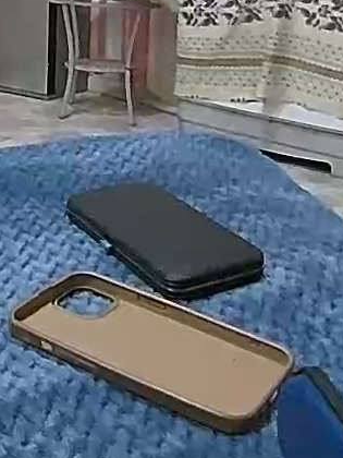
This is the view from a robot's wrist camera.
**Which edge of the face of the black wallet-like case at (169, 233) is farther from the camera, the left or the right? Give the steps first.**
Normal (right, down, forward): (0.08, -0.90, -0.42)
Result: The right edge

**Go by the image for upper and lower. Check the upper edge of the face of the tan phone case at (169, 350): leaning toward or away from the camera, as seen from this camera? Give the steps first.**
Normal (right, down, forward): (0.11, -0.91, -0.40)
Result: Away from the camera

